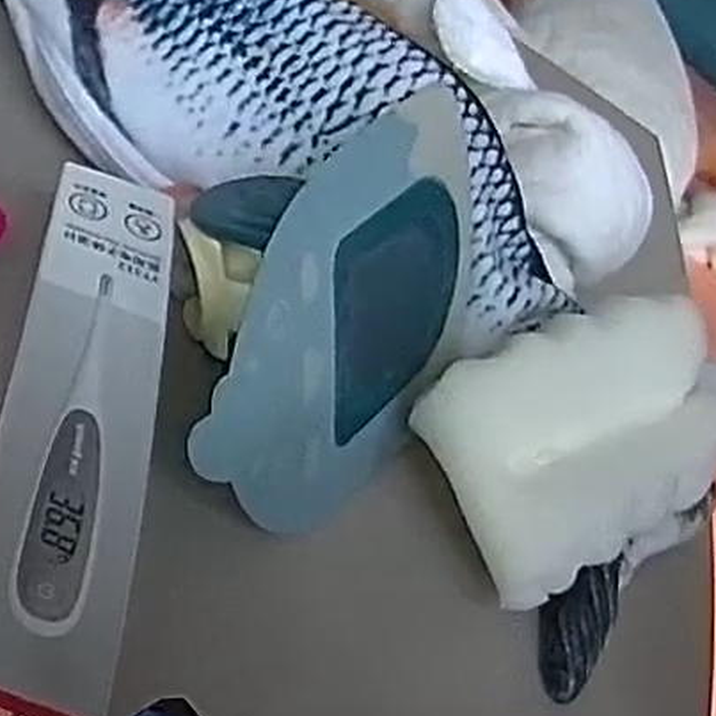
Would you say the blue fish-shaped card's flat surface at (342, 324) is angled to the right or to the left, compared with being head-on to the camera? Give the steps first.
Normal (right, down, forward): (0.85, 0.27, -0.45)
Result: To the right

